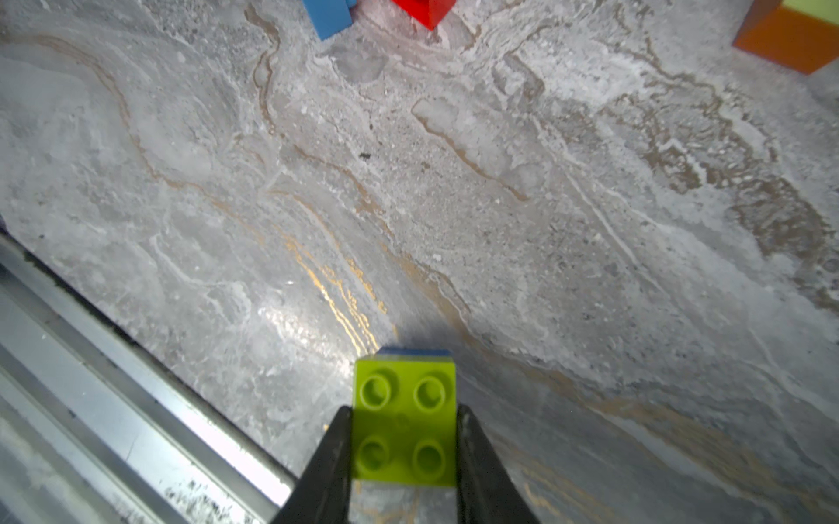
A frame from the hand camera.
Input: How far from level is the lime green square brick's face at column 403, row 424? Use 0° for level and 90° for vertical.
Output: 4°
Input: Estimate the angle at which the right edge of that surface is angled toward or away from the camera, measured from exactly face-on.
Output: 7° toward
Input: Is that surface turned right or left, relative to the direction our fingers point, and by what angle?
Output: 7° left
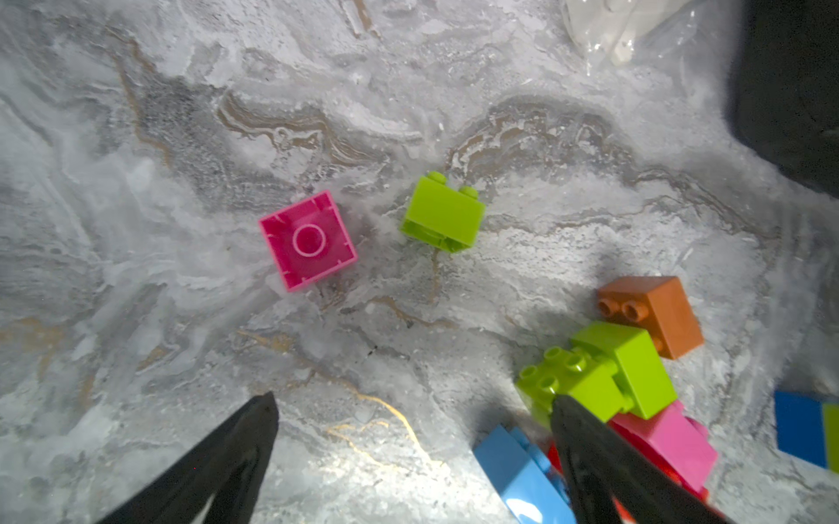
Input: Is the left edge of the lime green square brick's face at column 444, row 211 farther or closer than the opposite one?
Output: Closer
